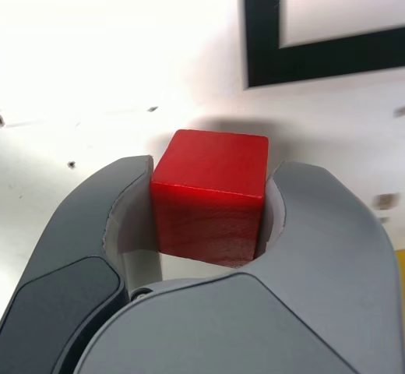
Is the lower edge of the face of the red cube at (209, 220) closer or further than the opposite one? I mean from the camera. Further.
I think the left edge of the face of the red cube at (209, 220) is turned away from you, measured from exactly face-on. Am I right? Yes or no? Yes.
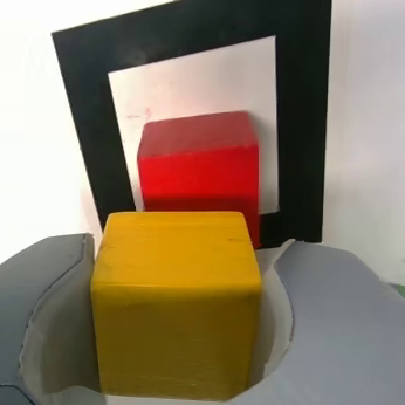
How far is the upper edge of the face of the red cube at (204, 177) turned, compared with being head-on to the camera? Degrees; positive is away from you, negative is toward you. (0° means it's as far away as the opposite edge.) -23
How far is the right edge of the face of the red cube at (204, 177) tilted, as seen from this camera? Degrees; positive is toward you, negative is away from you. -3
